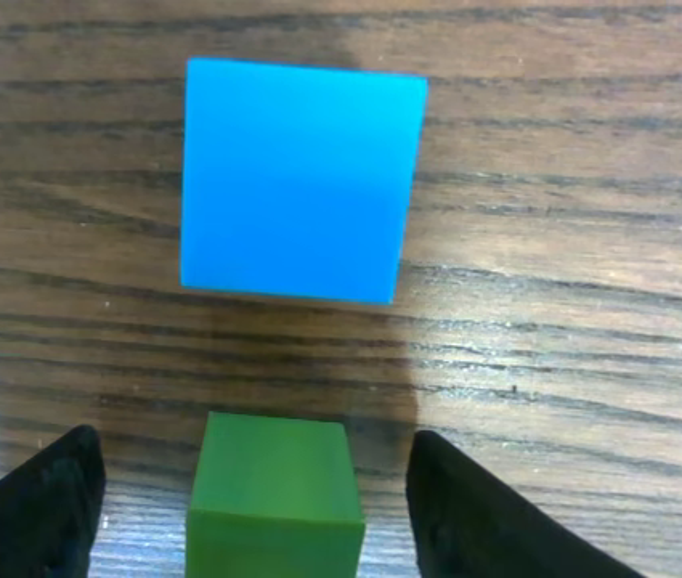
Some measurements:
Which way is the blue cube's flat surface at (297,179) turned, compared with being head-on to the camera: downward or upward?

Downward

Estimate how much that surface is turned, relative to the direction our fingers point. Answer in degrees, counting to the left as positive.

0

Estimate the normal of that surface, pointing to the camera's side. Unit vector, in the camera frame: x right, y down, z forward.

(0.13, 0.35, -0.93)

